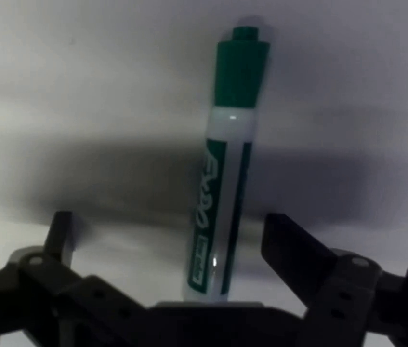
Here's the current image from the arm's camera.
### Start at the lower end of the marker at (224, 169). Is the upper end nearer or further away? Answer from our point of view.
Nearer

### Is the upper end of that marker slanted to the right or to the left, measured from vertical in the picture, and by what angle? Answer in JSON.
{"direction": "right", "degrees": 9}

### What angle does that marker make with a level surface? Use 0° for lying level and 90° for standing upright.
1°

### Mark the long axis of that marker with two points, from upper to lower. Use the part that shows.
(247, 26) and (203, 305)

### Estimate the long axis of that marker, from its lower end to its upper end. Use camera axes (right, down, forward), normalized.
x=0.13, y=-0.97, z=-0.22

